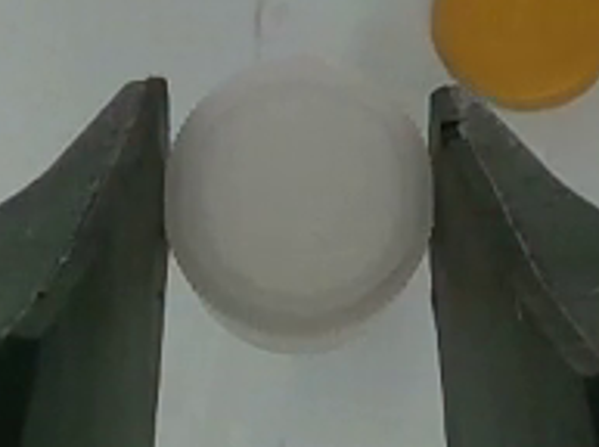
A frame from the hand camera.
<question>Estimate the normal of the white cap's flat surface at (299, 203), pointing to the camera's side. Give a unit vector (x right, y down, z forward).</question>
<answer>(0.03, -0.23, -0.97)</answer>
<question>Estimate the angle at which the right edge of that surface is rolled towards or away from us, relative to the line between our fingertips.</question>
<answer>Away from us by 3°.</answer>
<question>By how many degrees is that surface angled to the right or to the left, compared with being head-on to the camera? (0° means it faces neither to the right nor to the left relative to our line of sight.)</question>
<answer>To the right by 2°.</answer>
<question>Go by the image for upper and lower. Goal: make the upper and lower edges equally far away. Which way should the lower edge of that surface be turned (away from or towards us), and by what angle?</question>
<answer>Turn it away from us by 14°.</answer>
